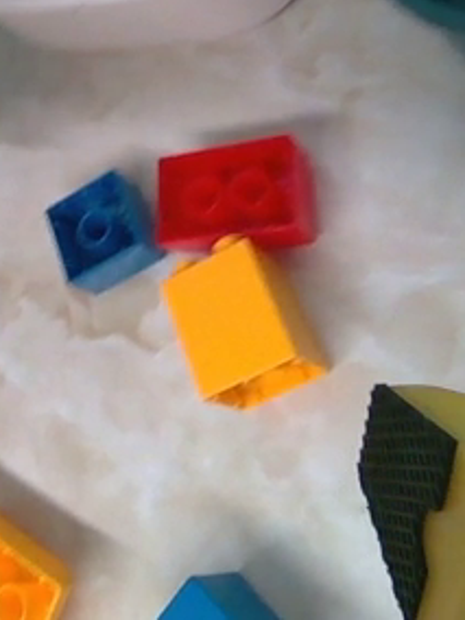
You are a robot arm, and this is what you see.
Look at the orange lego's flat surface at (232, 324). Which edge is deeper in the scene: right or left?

the left edge

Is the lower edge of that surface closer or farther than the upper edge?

closer

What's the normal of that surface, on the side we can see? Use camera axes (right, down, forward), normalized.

x=-0.40, y=-0.18, z=-0.90

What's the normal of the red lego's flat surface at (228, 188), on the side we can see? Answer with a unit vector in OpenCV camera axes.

x=-0.35, y=-0.06, z=-0.94

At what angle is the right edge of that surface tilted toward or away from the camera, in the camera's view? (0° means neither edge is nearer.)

21° toward the camera

